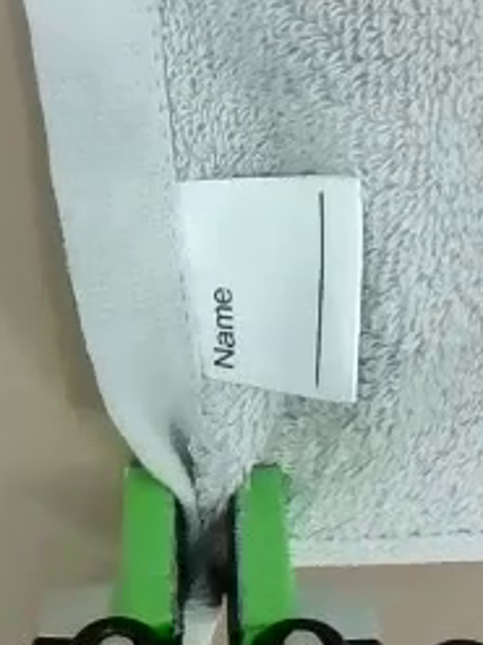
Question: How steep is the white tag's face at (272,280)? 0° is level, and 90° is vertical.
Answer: 2°

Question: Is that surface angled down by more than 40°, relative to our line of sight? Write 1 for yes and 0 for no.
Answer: 0

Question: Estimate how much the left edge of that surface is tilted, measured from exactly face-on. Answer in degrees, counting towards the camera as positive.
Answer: 7

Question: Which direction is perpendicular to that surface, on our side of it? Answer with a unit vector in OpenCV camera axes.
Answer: [0.07, 0.42, -0.90]

